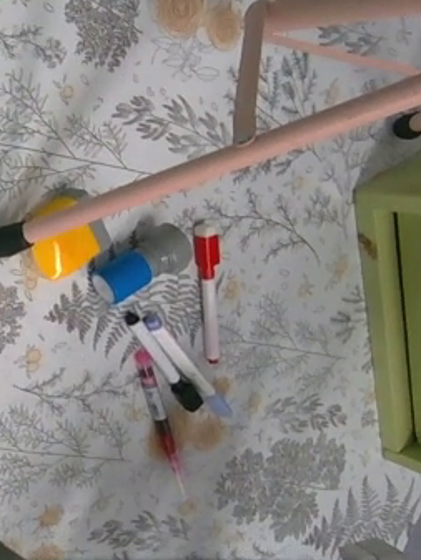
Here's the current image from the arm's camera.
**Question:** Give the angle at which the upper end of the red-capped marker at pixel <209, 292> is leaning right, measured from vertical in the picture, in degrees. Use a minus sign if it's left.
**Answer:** -3

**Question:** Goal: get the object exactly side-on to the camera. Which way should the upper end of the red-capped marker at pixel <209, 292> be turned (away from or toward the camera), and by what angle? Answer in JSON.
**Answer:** {"turn": "away", "degrees": 25}

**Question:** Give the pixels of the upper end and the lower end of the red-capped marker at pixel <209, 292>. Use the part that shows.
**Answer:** <205, 221> and <212, 363>

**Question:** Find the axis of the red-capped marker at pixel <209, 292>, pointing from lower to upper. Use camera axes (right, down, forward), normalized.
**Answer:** [-0.05, -0.92, -0.40]

